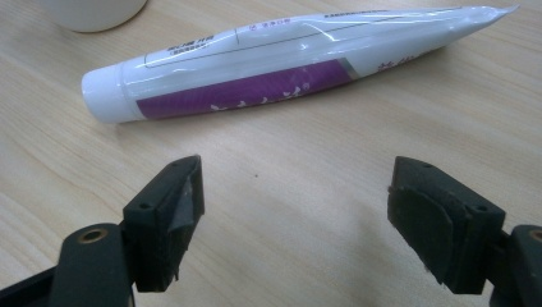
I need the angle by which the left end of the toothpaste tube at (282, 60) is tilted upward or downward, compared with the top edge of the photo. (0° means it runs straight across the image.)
13 degrees downward.
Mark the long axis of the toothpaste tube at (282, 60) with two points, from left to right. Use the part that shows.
(86, 104) and (514, 8)
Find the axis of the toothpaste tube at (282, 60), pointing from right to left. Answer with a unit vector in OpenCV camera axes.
x=-0.98, y=0.22, z=0.00
